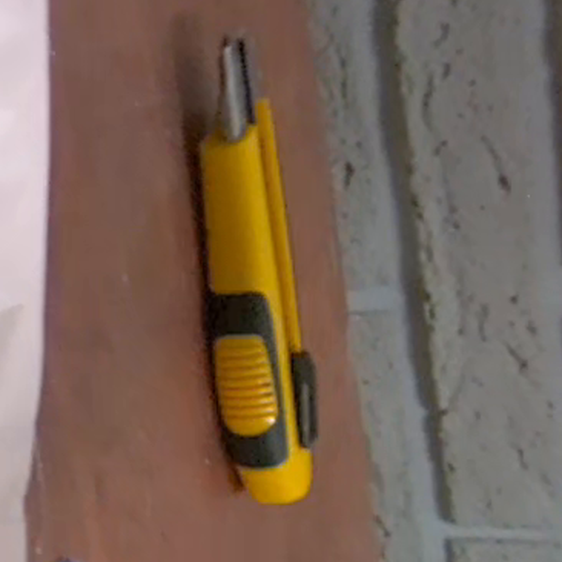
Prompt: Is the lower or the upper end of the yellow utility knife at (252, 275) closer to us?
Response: The upper end

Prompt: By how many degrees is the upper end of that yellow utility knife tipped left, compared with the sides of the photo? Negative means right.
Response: 6

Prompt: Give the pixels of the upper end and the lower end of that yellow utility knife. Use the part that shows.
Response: (229, 40) and (274, 504)

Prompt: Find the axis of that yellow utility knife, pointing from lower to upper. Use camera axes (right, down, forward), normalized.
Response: [-0.12, -0.96, -0.23]

